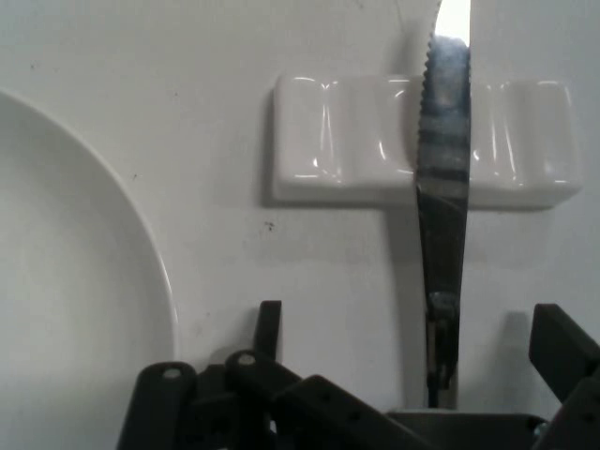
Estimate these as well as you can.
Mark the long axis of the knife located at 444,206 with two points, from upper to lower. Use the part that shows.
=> 448,0 and 441,408
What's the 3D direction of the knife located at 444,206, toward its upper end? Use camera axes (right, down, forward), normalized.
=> (0.01, -1.00, -0.02)
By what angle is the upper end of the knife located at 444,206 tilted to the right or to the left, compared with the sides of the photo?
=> To the right by 1°.
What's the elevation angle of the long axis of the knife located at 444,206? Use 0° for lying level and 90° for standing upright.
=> 10°.
